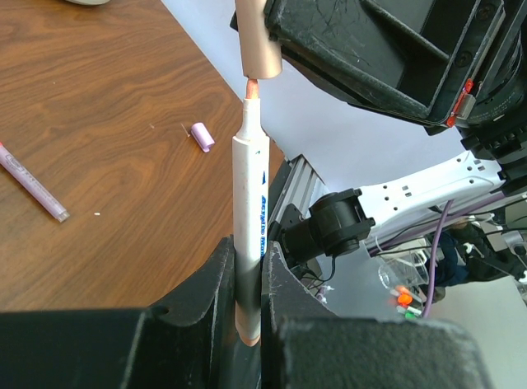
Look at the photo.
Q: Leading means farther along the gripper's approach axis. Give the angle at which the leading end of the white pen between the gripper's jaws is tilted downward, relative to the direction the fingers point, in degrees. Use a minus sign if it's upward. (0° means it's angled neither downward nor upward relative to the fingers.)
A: -63
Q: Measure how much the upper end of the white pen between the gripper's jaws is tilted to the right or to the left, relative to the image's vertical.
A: To the right by 1 deg
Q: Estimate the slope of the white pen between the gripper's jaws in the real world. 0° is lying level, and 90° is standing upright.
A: 39 deg
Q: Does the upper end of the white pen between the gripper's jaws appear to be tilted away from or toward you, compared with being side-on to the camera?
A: Toward me
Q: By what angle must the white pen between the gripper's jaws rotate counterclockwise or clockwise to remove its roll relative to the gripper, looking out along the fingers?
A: Turn it counterclockwise by 2 deg
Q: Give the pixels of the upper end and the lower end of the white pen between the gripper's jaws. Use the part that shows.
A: (252, 79) and (246, 345)
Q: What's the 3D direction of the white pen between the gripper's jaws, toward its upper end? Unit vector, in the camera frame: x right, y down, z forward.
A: x=0.03, y=-0.93, z=-0.37
